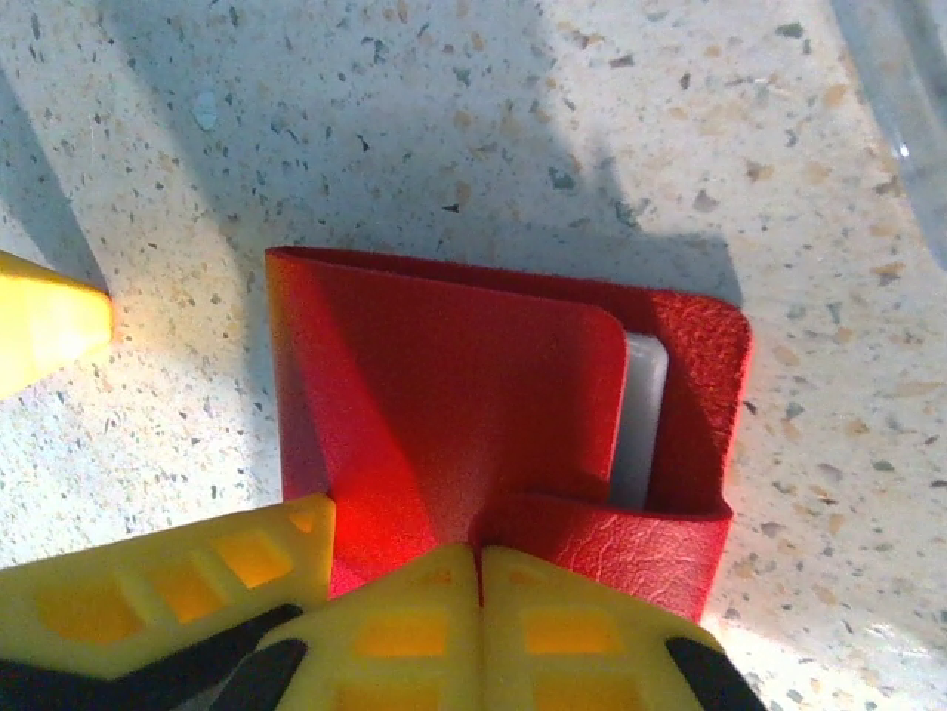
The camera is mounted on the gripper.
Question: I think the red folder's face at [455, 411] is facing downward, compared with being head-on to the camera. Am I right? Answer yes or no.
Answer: Yes

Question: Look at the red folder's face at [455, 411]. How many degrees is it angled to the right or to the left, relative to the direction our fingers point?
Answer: 28 deg to the left

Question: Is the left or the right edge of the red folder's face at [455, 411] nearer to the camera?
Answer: The right edge

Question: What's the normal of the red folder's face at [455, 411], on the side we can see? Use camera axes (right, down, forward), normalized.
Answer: x=-0.47, y=0.26, z=-0.84

